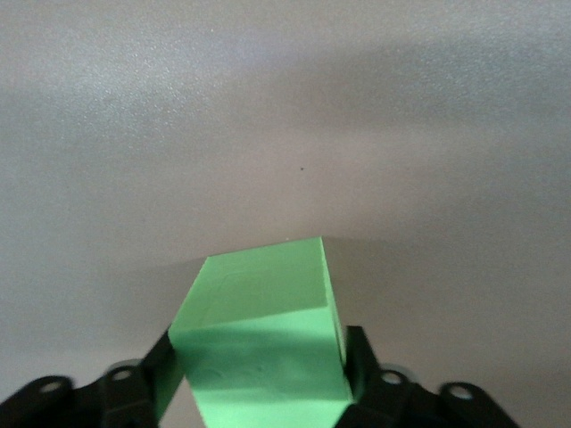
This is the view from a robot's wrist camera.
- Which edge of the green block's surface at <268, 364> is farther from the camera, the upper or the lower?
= Lower
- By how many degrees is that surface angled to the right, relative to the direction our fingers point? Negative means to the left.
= -2
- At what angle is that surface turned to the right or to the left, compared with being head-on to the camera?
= Left by 7°
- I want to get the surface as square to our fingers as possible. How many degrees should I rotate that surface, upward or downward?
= Turn it up by 15°
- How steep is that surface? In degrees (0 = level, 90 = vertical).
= 1°
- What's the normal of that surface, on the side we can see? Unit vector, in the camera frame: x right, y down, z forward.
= (-0.04, 0.33, -0.94)
